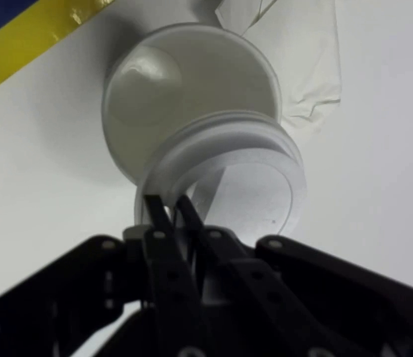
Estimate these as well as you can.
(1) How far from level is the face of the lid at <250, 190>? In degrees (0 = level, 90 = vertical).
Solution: 6 deg
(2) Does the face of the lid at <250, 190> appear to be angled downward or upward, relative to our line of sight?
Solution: downward
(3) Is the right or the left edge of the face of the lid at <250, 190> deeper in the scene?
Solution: the right edge
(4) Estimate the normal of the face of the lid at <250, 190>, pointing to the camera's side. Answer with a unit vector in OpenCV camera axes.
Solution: (0.39, 0.39, -0.83)
